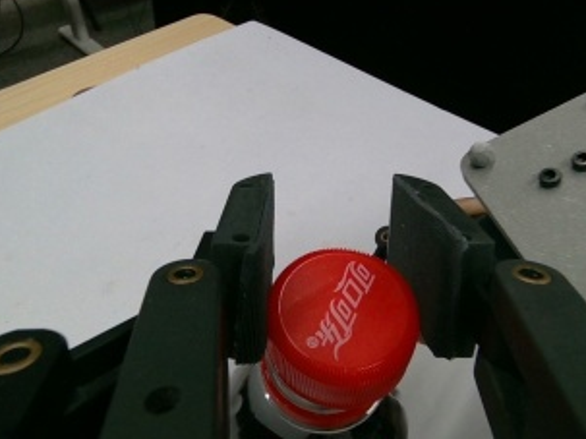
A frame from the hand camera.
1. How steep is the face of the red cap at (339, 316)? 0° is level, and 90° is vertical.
5°
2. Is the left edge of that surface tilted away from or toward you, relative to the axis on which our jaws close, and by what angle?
2° toward
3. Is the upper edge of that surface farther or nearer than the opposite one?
farther
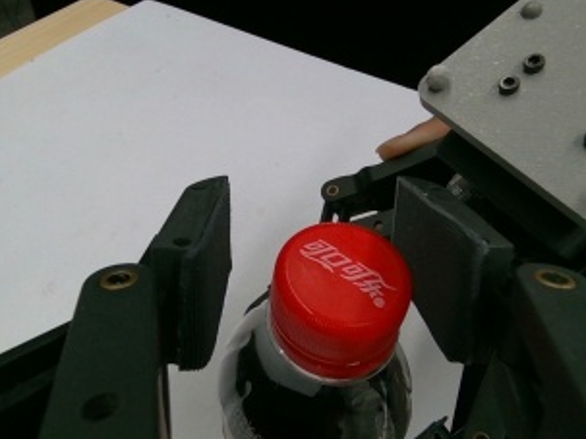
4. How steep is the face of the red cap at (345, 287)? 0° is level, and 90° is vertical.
7°
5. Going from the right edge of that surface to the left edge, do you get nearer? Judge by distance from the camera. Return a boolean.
true
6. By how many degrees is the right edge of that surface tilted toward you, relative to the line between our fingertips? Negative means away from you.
-4
